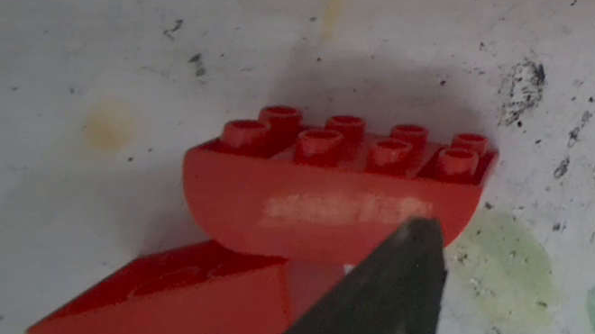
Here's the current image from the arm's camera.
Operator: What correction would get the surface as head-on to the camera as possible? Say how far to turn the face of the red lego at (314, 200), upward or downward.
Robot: Turn it up by 20°.
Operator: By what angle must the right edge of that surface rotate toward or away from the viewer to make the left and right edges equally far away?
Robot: Turn it away from the viewer by 22°.
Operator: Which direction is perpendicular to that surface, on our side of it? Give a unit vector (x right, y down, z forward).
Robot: [-0.38, 0.28, -0.88]
